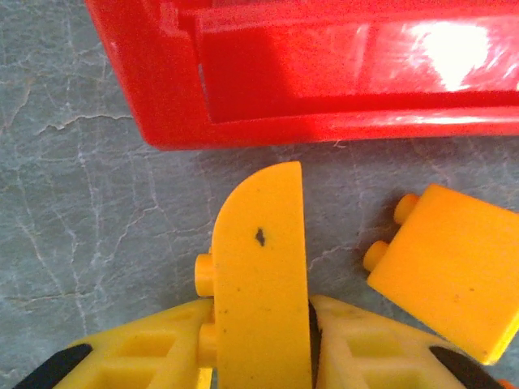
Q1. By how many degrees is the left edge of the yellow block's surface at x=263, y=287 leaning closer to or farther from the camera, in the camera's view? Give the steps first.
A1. Normal (right, down, forward): [-0.01, -0.05, -1.00]
Result: 0°

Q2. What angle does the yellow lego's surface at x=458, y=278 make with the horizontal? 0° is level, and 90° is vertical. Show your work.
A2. Normal (right, down, forward): [-0.57, -0.31, -0.76]
Up: [-0.02, -0.02, -1.00]
Result: 39°

